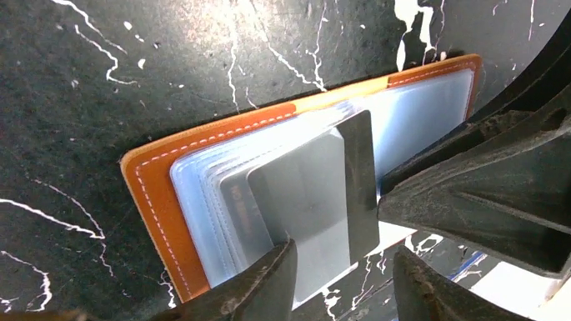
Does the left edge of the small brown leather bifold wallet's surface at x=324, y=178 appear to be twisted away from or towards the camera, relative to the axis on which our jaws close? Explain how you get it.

Normal (right, down, forward): x=0.50, y=0.36, z=-0.78
Line between the fingertips: x=0.99, y=-0.01, z=-0.16
Result: Towards the camera

